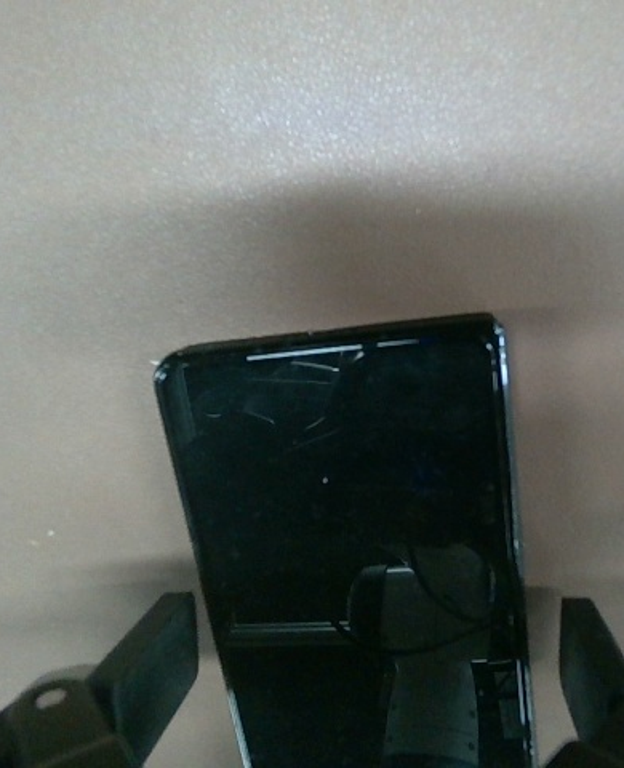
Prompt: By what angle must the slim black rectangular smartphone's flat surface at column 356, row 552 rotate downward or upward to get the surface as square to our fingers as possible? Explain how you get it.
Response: Normal (right, down, forward): [-0.20, 0.24, -0.95]
Fingers: [0.17, -0.11, 0.98]
Result: Turn it up by 7°

